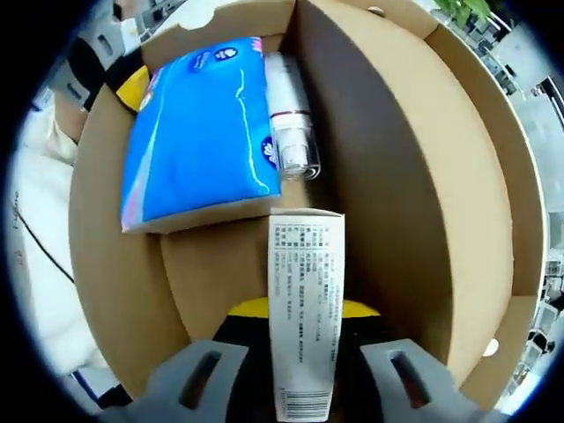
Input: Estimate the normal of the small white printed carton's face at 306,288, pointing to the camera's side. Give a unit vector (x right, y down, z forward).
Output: x=-0.04, y=-0.15, z=-0.99
